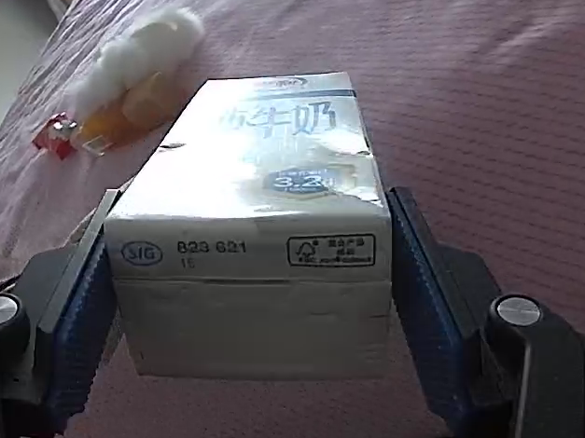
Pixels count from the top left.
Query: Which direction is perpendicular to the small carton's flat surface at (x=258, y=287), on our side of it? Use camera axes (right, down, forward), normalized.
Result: (-0.03, 0.41, -0.91)
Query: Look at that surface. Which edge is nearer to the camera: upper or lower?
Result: upper
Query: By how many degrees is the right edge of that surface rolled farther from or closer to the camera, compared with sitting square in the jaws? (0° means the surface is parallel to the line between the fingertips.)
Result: closer by 6 degrees
